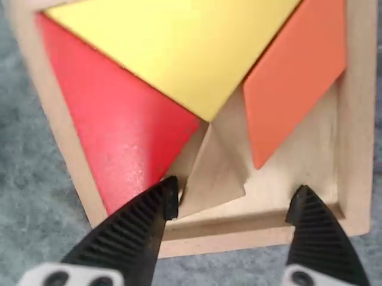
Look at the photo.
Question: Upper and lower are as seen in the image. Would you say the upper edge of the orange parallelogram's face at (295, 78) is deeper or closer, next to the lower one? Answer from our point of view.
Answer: closer

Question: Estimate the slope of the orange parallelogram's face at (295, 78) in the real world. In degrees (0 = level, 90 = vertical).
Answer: 2°

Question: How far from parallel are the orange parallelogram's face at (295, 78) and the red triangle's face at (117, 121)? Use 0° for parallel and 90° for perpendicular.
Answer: 4°

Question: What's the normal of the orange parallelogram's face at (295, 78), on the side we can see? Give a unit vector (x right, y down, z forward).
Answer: [-0.06, 0.36, -0.93]

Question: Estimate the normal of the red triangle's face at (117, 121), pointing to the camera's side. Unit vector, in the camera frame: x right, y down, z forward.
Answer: [-0.12, 0.33, -0.94]

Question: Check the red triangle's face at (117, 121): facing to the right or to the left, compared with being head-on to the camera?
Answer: to the left

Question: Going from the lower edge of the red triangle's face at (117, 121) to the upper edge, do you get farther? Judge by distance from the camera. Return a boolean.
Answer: false

